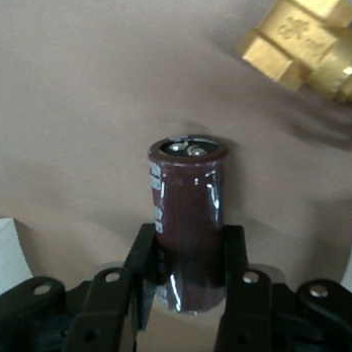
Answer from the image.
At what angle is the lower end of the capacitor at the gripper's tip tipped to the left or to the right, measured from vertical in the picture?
1° to the right
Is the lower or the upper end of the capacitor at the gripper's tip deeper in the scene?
the lower end
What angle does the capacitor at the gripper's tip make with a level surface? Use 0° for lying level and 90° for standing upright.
3°
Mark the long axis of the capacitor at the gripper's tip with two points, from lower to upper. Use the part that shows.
(191, 314) and (186, 135)
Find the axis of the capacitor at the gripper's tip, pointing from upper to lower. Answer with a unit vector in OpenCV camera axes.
x=0.03, y=0.94, z=0.33
